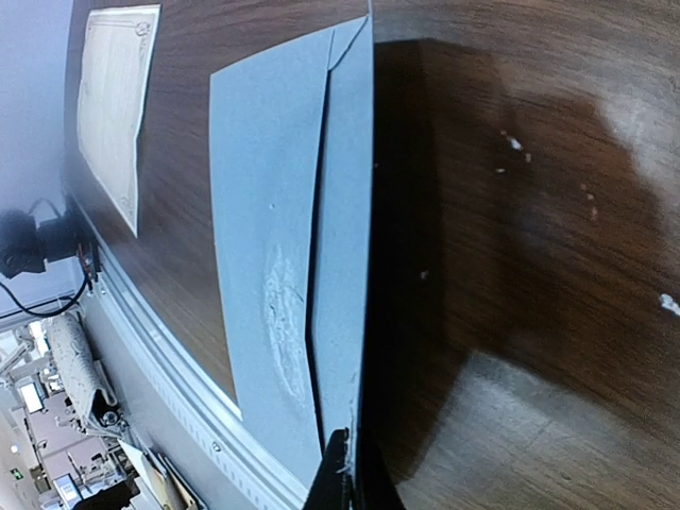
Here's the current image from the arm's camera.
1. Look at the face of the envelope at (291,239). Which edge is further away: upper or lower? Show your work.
Normal (right, down, forward): (-0.72, 0.20, -0.66)
Result: lower
